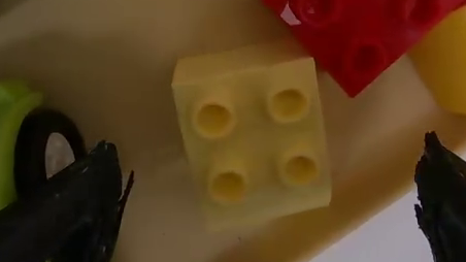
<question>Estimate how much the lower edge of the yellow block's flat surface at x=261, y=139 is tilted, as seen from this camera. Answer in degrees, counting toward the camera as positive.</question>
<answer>-26</answer>
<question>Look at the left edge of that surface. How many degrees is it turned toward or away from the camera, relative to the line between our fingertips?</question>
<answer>5 deg toward.</answer>
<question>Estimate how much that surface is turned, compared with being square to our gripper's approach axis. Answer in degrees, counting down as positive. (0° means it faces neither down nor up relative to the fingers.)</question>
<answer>-17</answer>
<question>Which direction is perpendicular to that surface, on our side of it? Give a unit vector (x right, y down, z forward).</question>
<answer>[0.02, 0.41, -0.91]</answer>
